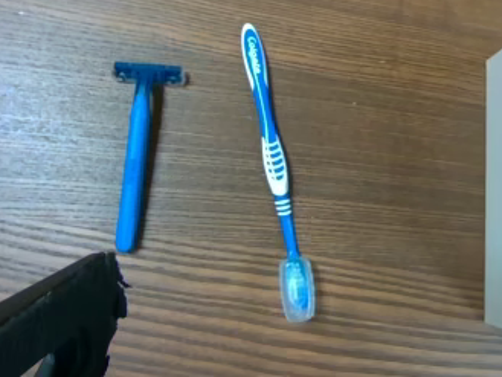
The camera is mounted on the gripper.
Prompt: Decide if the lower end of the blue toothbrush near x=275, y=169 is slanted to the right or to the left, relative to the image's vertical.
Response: right

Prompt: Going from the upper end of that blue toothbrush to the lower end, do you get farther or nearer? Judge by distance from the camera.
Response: nearer

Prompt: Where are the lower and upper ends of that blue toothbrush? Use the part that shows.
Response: x=305, y=320 and x=248, y=24

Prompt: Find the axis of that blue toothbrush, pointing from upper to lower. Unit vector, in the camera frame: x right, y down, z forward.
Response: x=0.19, y=0.98, z=-0.11

